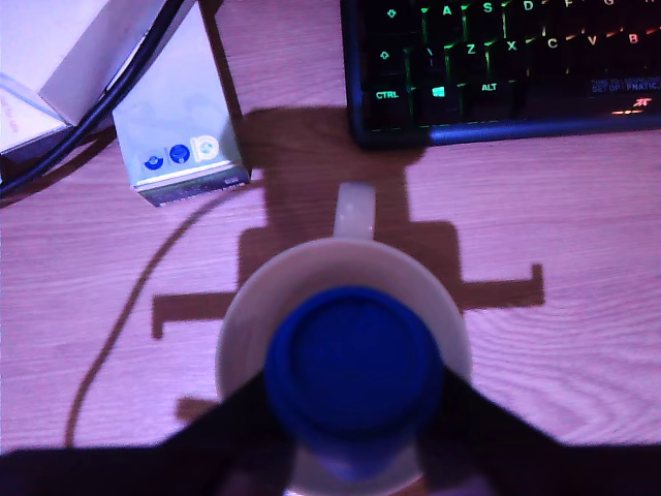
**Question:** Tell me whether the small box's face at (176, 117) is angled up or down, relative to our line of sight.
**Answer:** Up.

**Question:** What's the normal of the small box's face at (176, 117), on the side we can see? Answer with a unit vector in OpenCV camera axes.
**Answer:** x=0.05, y=-0.17, z=-0.98

